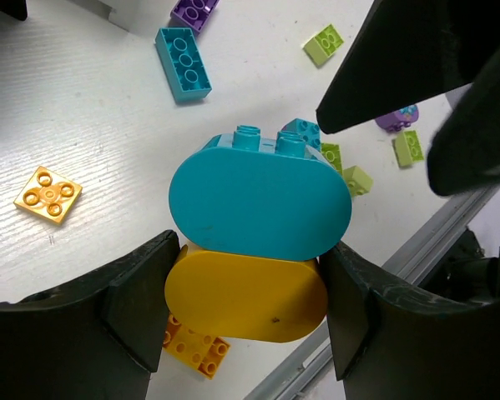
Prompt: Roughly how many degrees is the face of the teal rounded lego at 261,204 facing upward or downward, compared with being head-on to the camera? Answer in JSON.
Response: {"direction": "down", "degrees": 18}

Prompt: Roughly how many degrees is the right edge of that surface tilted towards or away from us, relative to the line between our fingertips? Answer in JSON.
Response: {"direction": "away", "degrees": 1}

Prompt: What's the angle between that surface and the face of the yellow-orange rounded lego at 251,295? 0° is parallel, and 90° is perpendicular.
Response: 3 degrees.

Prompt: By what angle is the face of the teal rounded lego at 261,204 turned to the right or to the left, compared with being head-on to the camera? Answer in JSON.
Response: {"direction": "none", "degrees": 0}

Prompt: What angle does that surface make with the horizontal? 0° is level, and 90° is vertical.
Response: 42 degrees.

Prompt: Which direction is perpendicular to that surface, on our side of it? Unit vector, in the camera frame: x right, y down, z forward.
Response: [-0.03, 0.30, -0.95]

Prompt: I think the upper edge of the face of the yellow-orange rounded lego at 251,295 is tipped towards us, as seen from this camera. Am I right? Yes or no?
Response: Yes.

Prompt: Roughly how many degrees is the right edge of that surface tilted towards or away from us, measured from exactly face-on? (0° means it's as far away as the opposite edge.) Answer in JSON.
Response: {"direction": "towards", "degrees": 2}

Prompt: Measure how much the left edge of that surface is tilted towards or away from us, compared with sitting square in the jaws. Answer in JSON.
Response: {"direction": "none", "degrees": 0}

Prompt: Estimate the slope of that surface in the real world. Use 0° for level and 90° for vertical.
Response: 44 degrees.

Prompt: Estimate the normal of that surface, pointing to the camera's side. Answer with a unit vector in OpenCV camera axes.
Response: [-0.04, 0.35, -0.93]

